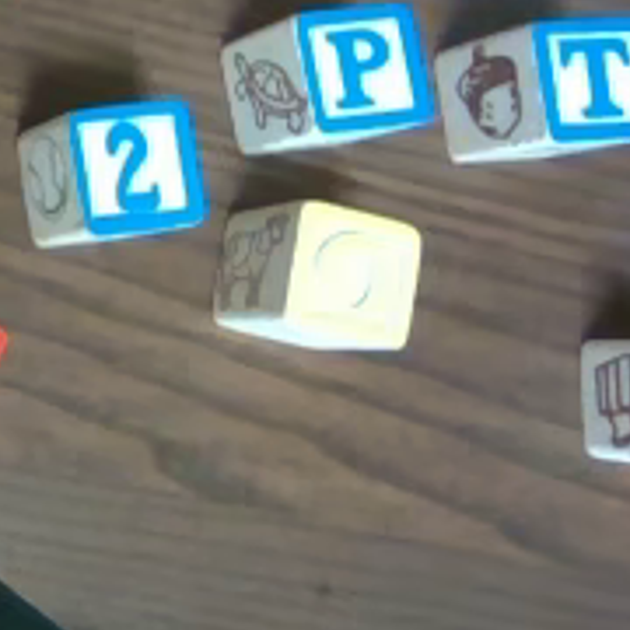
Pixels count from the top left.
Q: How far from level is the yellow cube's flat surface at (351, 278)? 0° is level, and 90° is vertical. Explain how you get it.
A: Normal (right, down, forward): [0.57, -0.01, -0.82]
Up: [0.59, -0.05, -0.81]
Result: 2 degrees
